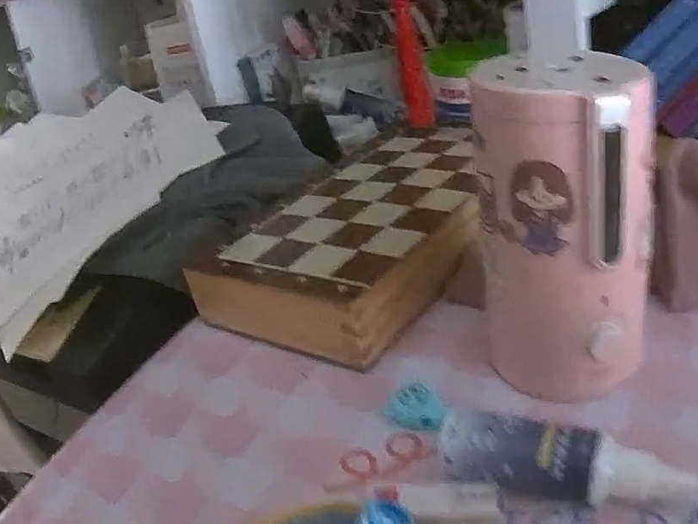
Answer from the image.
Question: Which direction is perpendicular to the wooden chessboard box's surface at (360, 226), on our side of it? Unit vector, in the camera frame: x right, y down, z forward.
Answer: (-0.19, -0.86, -0.48)

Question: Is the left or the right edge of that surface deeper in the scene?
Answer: left

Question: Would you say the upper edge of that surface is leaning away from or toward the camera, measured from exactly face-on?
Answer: away

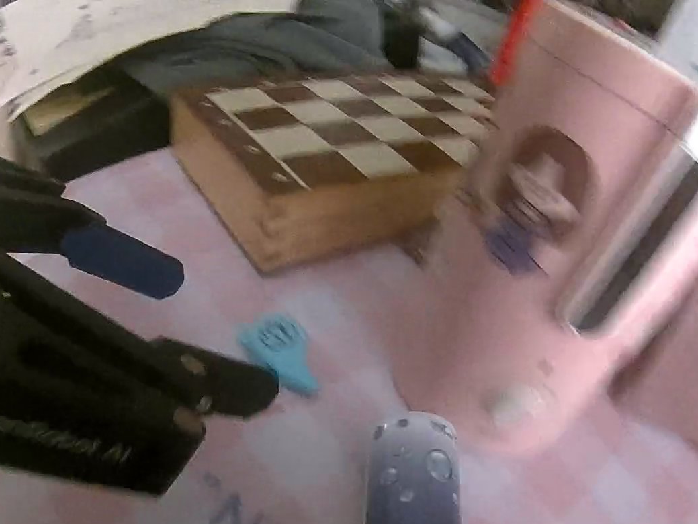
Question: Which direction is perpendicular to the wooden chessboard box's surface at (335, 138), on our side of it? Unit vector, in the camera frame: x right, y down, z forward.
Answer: (0.17, -0.75, -0.64)

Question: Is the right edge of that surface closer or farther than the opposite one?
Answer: farther

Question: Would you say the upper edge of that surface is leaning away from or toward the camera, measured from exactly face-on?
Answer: away

